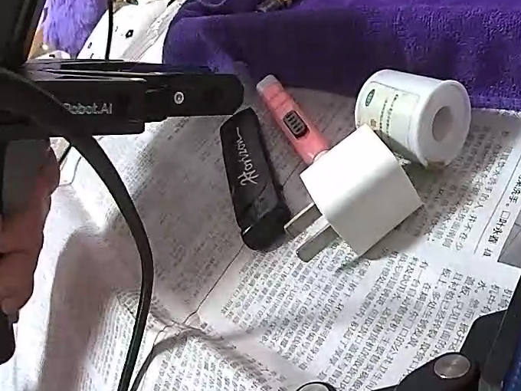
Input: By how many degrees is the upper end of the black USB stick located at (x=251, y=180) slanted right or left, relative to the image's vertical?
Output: left by 14 deg
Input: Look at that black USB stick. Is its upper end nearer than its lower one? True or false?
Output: false
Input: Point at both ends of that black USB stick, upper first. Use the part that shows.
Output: (x=236, y=110) and (x=271, y=249)
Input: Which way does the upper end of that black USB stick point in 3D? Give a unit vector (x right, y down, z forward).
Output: [-0.19, -0.60, 0.78]
